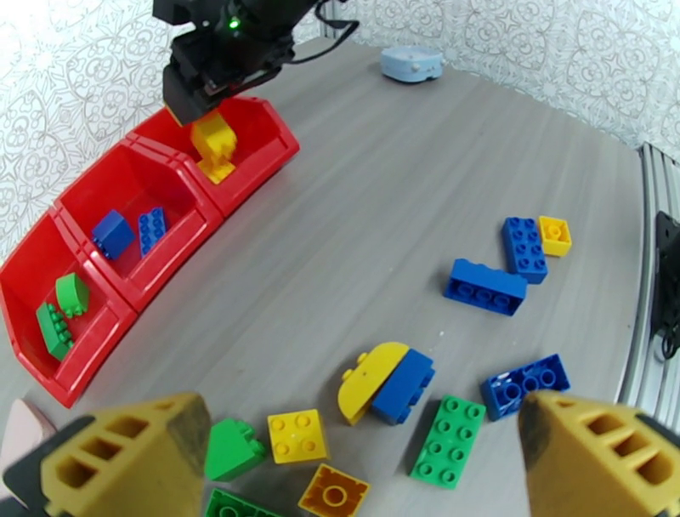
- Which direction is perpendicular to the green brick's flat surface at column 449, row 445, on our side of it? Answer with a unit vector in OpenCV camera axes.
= [-0.07, -0.58, -0.81]
